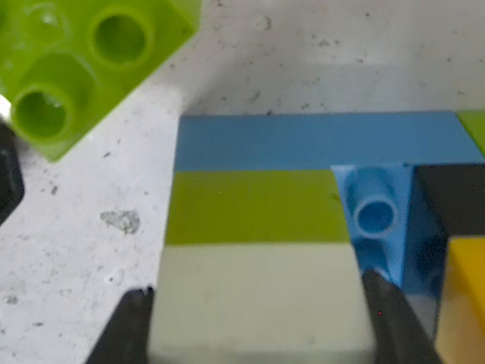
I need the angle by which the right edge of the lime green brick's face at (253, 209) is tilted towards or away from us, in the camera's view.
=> 1 degree towards us
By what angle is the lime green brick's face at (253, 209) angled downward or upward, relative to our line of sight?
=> 52 degrees upward
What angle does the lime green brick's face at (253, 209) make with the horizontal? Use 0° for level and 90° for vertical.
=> 89 degrees
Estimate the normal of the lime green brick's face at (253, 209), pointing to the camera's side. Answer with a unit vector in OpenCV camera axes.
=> [-0.02, -0.81, -0.59]
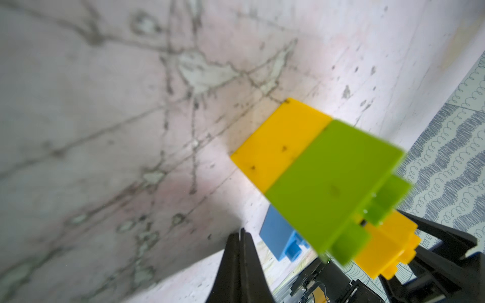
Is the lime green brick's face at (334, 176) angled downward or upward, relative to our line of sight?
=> Upward
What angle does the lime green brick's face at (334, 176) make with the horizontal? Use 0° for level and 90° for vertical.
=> 88 degrees
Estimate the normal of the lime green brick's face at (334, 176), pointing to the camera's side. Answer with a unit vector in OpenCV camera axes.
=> [-0.37, -0.50, -0.78]
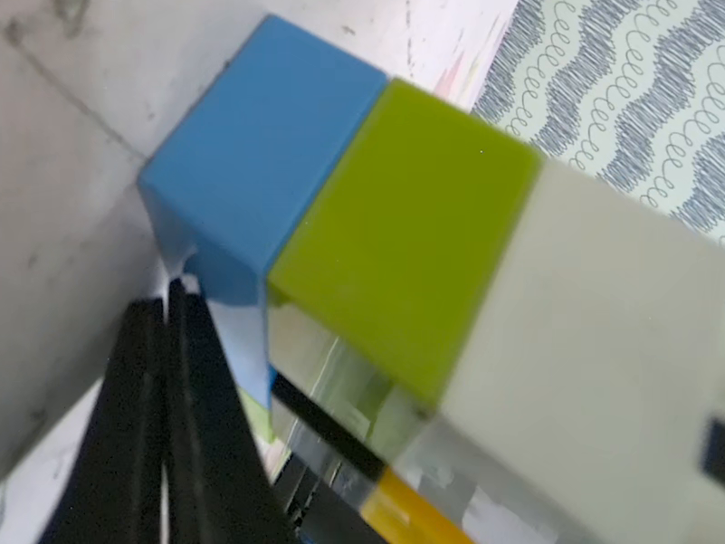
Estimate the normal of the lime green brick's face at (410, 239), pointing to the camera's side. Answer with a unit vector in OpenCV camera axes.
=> [0.10, -0.33, -0.94]
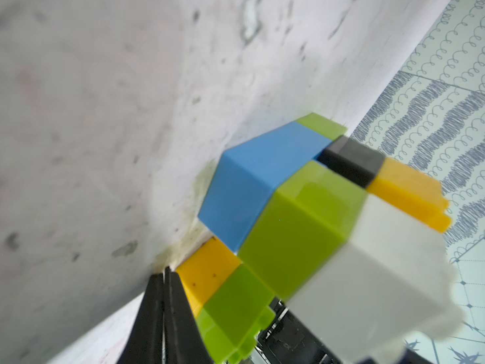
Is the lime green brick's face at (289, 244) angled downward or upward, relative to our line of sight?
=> Downward
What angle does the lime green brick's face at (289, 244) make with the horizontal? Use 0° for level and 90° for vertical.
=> 89 degrees
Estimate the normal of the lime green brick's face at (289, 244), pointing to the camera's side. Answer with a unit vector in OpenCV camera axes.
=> [-0.47, 0.29, -0.83]
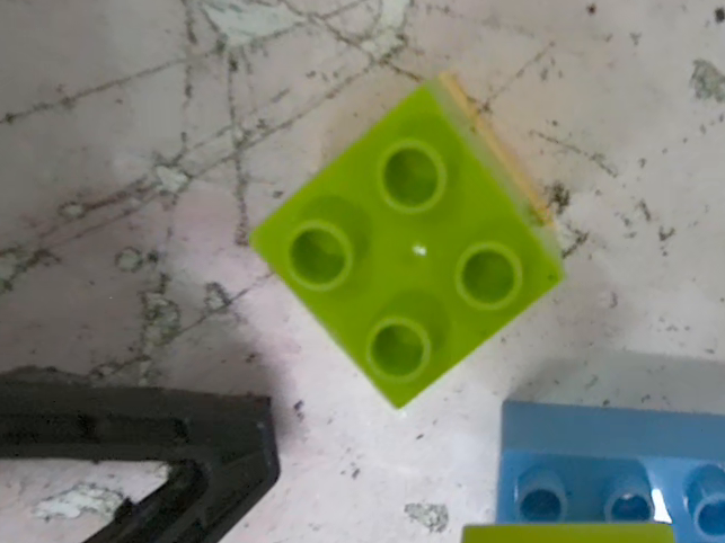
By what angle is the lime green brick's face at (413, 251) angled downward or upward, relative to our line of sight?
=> 12 degrees downward
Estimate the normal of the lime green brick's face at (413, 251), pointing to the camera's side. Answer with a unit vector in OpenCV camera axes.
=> [-0.19, 0.23, -0.96]
